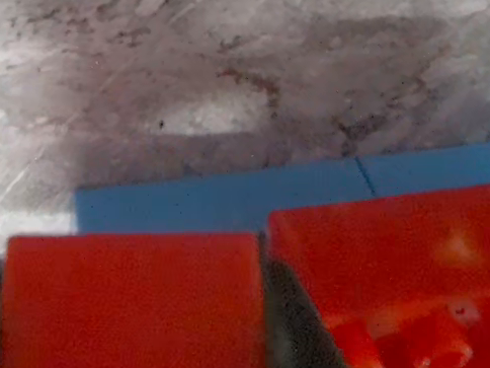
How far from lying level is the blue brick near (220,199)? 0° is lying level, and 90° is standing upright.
1°.
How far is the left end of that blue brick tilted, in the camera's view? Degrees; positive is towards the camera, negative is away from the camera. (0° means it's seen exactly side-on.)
18
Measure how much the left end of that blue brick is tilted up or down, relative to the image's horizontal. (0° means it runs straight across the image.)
9° down.
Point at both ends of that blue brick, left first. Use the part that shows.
(75,221) and (368,176)
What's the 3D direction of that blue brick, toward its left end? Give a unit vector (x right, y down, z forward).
x=-0.93, y=0.15, z=-0.34
